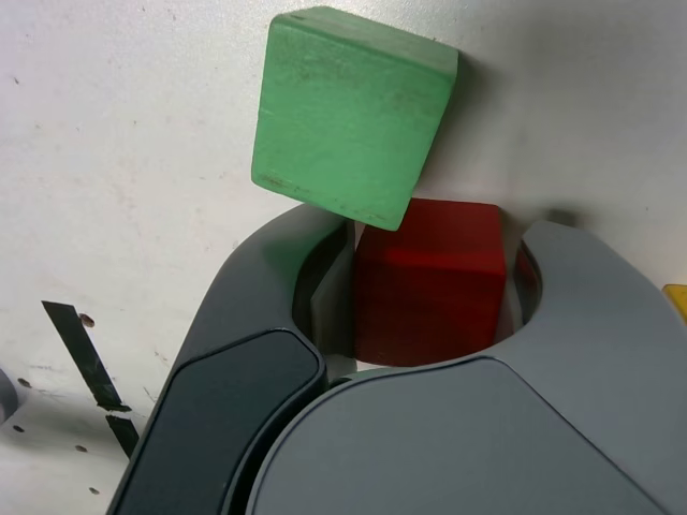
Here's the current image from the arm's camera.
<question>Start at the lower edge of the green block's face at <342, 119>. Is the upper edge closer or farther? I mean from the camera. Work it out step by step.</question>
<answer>Normal (right, down, forward): [-0.22, 0.51, -0.83]
Result: closer</answer>
